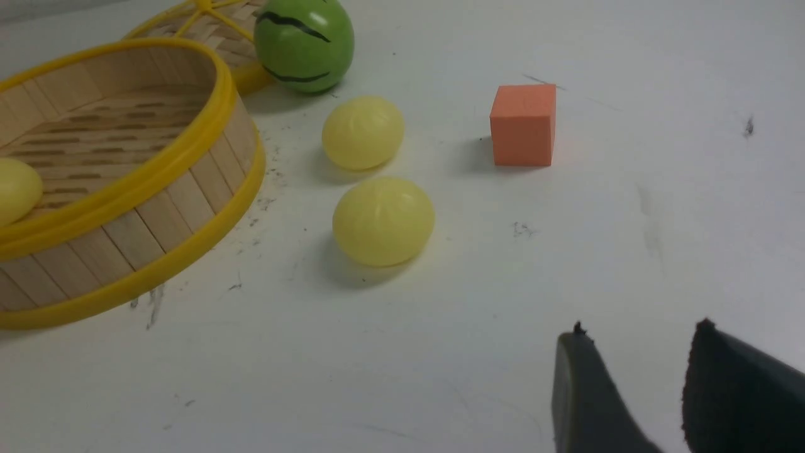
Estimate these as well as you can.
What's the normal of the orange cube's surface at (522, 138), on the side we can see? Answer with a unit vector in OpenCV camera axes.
x=-0.26, y=0.70, z=-0.67

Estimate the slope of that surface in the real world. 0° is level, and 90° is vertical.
90°.

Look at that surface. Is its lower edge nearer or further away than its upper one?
Further away.

